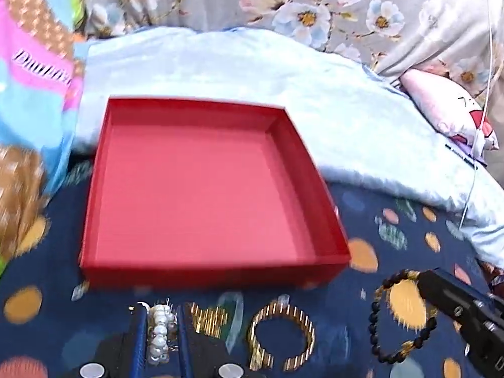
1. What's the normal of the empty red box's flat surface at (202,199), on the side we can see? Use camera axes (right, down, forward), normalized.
[0.27, -0.67, -0.69]
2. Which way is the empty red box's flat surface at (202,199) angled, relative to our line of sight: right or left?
Right.
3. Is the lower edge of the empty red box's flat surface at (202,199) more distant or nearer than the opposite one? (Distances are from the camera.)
Nearer.
